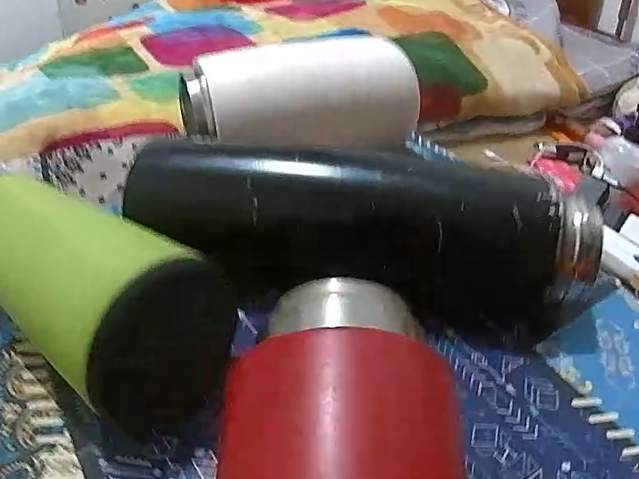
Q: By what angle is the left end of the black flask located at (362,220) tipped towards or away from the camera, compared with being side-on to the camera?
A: away by 5°
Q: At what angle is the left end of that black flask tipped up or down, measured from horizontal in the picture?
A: up by 9°
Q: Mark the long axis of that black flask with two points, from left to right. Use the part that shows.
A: (123,193) and (597,270)
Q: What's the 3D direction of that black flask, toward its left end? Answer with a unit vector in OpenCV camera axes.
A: [-0.98, -0.15, 0.15]
